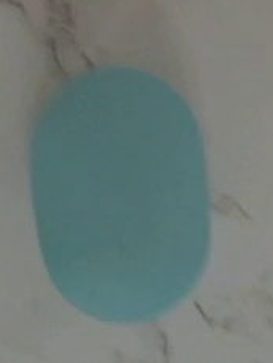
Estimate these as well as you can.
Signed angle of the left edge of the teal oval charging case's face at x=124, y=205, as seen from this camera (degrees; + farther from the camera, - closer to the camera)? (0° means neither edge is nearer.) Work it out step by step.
Normal (right, down, forward): x=0.19, y=0.23, z=-0.95
Result: -11
